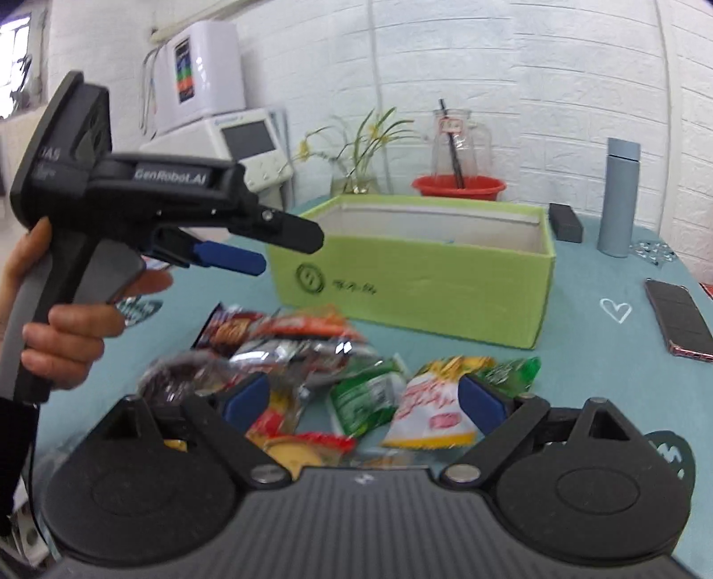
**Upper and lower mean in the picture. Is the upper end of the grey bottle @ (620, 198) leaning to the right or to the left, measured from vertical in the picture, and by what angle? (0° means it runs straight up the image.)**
right by 5 degrees

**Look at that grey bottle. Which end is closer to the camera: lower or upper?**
upper

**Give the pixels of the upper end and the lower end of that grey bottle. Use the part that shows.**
(623, 139) and (612, 256)

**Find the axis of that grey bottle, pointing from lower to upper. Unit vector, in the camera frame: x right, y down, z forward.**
x=-0.10, y=-0.89, z=-0.44

